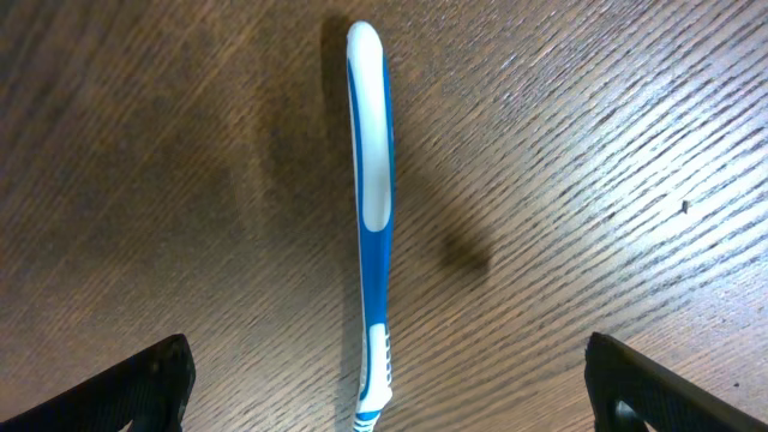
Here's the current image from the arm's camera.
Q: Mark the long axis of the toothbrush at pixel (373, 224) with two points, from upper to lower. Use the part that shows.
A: (369, 22) and (378, 431)
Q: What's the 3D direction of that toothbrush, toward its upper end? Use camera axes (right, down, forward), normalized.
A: x=-0.01, y=-0.92, z=-0.40
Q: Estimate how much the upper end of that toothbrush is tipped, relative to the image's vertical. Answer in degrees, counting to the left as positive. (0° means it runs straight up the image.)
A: 1
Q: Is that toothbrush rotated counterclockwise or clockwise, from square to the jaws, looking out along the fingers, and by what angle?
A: 1° CCW
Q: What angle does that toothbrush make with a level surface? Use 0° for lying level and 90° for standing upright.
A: 1°
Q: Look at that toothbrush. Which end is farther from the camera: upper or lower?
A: lower
